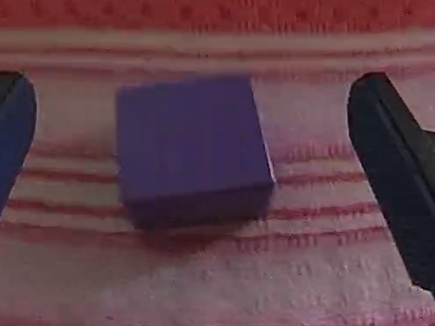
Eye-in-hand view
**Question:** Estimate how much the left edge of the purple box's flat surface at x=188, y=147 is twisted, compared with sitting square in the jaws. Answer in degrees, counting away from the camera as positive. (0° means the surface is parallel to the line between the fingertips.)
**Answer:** 2

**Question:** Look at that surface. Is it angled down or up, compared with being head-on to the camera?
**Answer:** up

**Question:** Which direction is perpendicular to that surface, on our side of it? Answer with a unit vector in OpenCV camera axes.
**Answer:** x=0.01, y=-0.41, z=-0.91

